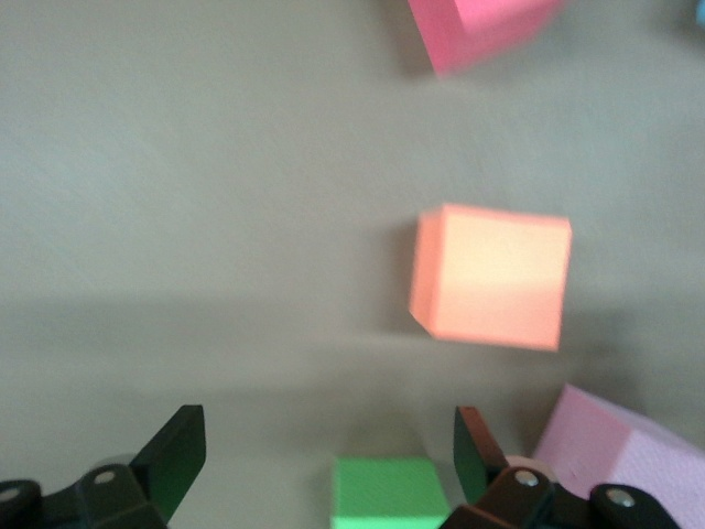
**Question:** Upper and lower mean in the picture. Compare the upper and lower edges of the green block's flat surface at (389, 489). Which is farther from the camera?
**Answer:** The upper edge.

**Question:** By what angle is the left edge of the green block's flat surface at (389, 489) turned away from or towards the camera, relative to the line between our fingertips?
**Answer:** Towards the camera by 5 deg.

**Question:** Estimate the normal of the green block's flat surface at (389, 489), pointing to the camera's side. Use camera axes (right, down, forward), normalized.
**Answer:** [0.06, -0.99, -0.09]

